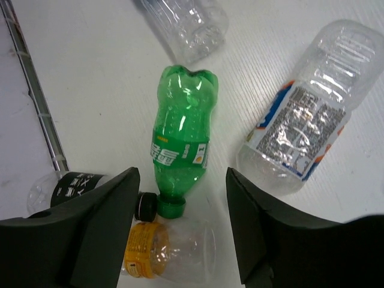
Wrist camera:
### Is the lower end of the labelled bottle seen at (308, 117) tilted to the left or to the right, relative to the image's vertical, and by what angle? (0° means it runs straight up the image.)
to the left by 34°

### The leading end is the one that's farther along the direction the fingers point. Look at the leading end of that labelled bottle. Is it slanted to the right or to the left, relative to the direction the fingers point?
to the right

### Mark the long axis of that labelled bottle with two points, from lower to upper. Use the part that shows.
(261, 188) and (369, 26)

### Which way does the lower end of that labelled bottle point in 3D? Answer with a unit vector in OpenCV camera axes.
[-0.54, 0.84, 0.03]

